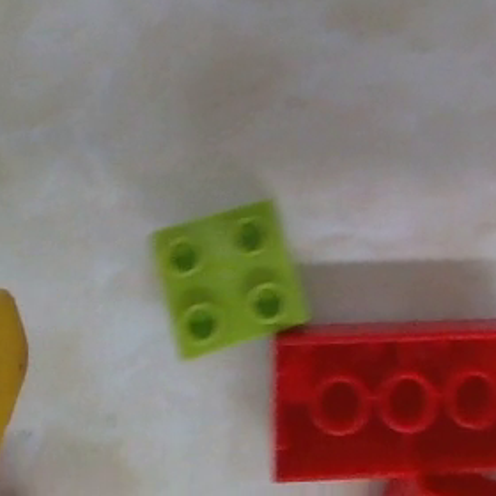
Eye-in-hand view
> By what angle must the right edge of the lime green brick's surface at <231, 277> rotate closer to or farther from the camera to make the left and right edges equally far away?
turn it farther from the camera by 5°
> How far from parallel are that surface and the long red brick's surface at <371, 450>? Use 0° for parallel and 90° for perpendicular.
1°
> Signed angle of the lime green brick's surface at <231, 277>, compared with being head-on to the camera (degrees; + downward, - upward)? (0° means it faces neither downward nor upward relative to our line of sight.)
3
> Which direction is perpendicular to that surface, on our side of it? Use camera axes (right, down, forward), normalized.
[-0.06, 0.02, -1.00]
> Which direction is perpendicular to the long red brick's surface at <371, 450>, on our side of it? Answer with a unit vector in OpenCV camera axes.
[-0.06, 0.03, -1.00]
